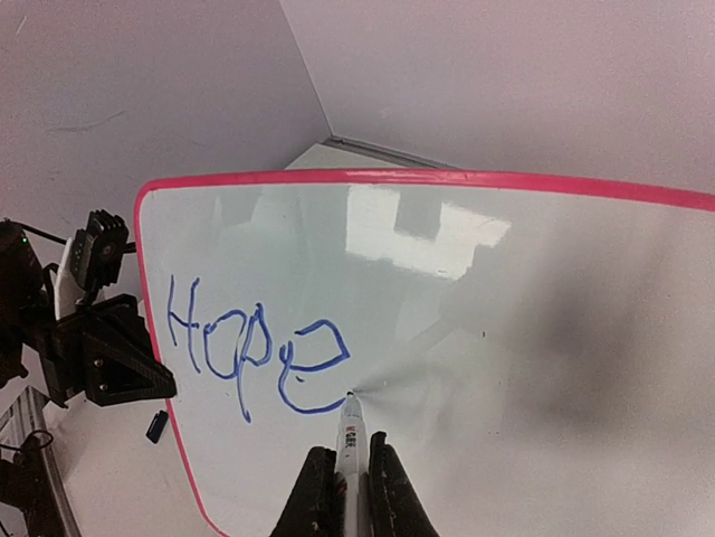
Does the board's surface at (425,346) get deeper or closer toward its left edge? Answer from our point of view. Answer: Deeper
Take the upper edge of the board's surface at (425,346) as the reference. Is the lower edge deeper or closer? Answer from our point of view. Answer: Deeper
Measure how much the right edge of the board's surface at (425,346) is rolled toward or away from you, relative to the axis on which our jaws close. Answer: 27° toward me
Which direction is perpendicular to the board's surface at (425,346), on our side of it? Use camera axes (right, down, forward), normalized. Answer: x=-0.43, y=0.22, z=-0.88
